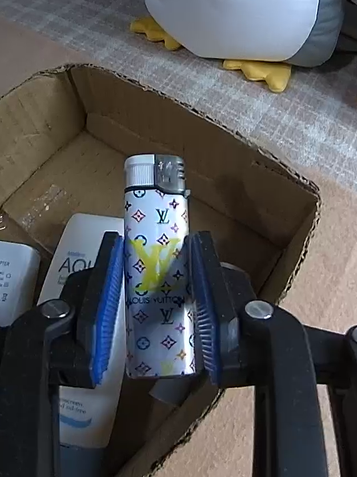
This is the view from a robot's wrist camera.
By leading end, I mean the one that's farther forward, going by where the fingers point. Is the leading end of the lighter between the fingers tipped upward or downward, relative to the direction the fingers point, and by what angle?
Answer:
52° up
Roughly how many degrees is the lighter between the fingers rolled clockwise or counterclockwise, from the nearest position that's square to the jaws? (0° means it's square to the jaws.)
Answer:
3° CCW
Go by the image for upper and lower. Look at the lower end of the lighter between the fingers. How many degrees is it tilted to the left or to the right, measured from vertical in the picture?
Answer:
3° right
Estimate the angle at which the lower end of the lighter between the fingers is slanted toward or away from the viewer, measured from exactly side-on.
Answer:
5° toward
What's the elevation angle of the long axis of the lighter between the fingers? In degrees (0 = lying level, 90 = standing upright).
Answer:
14°
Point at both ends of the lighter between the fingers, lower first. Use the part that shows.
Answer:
163,377 and 153,153
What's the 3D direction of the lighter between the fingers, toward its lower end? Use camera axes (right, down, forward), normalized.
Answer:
x=0.06, y=0.99, z=-0.16
